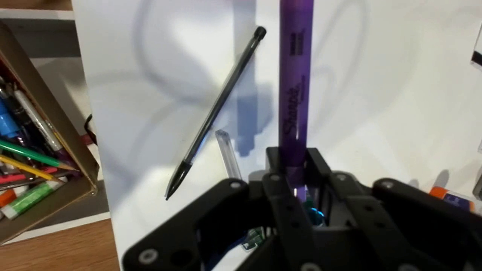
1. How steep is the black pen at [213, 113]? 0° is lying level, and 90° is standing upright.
0°
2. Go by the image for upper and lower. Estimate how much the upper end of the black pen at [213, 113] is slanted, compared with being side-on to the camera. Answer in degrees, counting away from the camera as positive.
3
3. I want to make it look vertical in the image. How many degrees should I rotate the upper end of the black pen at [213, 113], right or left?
Turn it left by 29°
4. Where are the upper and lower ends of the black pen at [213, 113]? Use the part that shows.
[262, 26] and [165, 199]
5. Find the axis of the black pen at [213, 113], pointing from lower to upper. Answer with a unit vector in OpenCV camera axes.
x=0.48, y=-0.87, z=0.02
